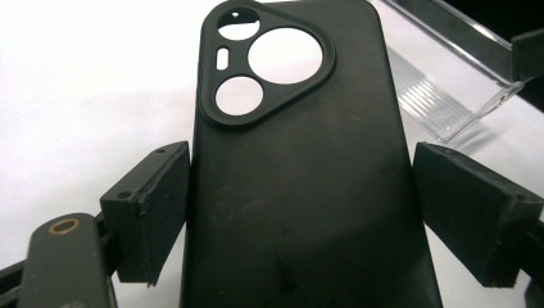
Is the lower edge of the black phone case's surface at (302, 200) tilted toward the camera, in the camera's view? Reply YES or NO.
YES

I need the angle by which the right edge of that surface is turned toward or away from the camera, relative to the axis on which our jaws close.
toward the camera by 2°

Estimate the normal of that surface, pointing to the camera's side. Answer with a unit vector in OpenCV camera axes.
(-0.03, -0.32, -0.95)

